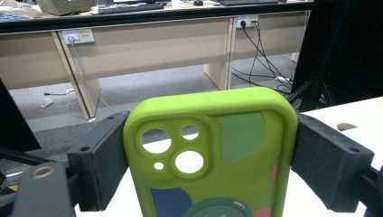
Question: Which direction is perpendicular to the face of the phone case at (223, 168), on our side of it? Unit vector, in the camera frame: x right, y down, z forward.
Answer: (0.05, 0.37, -0.93)

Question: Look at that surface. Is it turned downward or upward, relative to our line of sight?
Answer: down

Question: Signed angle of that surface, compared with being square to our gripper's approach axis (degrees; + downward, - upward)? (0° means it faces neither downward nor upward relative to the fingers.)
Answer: 4

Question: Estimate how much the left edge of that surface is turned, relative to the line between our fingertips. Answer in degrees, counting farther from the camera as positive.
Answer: -3

